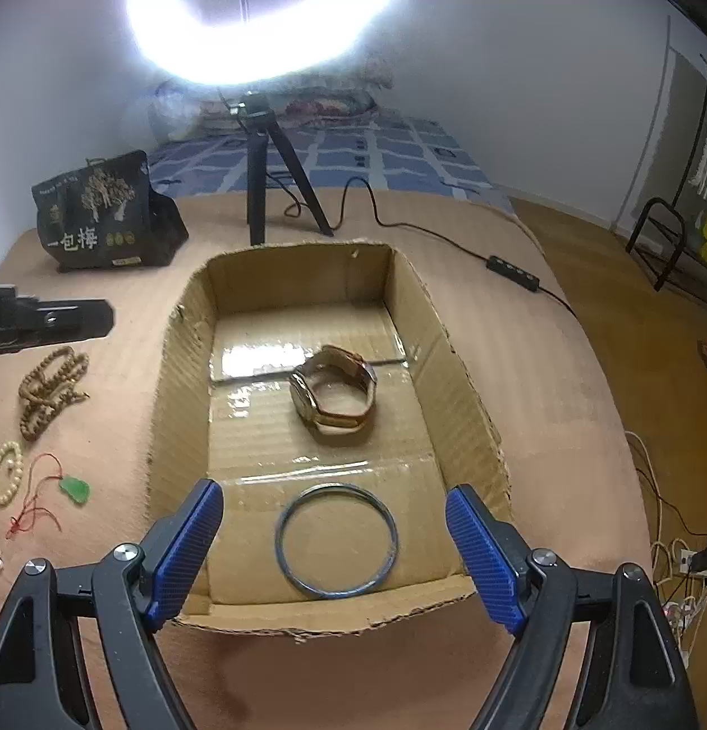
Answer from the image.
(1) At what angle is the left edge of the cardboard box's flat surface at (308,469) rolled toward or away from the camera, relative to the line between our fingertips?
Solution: 0°
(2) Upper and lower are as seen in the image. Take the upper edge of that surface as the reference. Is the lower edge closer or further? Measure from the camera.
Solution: closer
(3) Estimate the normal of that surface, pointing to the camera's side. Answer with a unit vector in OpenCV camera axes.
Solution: x=0.06, y=-0.63, z=-0.77
